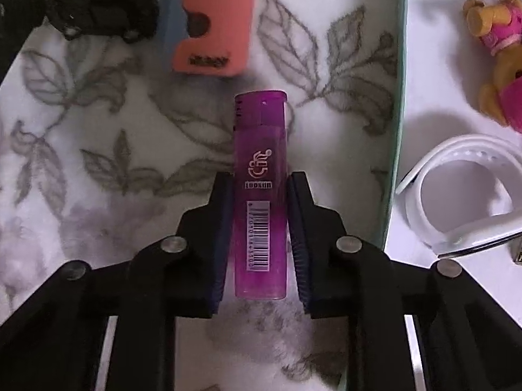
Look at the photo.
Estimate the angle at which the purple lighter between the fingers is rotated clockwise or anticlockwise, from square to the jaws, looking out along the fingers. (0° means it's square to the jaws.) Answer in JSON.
{"direction": "anticlockwise", "degrees": 1}
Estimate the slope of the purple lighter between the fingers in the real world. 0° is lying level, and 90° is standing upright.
0 deg
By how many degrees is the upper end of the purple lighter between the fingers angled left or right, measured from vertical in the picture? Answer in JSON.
{"direction": "none", "degrees": 0}
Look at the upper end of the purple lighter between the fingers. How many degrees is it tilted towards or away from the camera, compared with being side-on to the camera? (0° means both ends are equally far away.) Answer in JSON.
{"direction": "none", "degrees": 0}
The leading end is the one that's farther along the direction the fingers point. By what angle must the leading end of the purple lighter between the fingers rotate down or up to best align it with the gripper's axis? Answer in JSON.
{"turn": "down", "degrees": 58}
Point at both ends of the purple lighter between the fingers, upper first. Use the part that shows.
[259, 91] and [261, 299]
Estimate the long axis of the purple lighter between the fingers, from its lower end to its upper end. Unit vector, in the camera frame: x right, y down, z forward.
x=-0.01, y=-1.00, z=0.00
